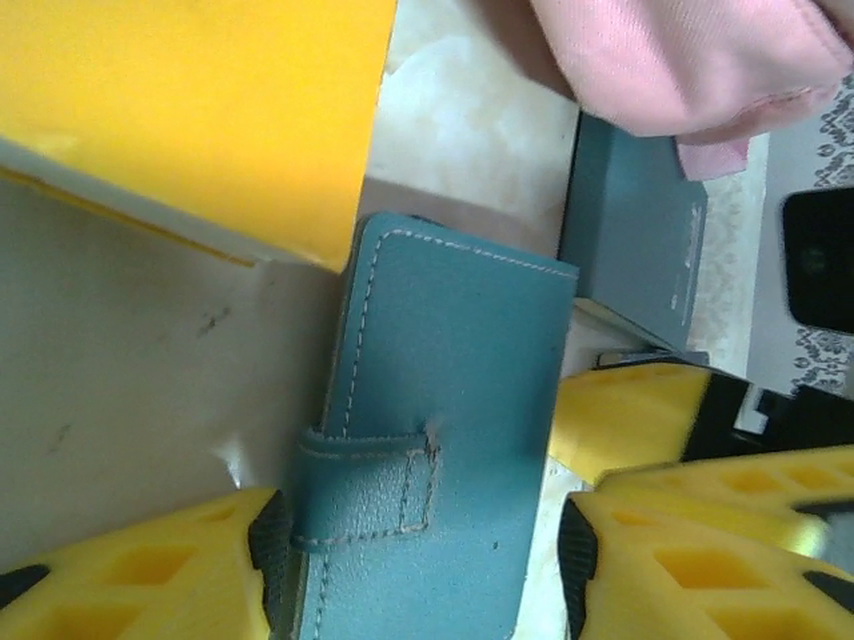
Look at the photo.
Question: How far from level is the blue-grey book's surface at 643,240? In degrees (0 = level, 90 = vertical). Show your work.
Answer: Normal (right, down, forward): x=0.75, y=0.11, z=-0.65
Up: x=0.77, y=0.10, z=-0.63
Result: 2°

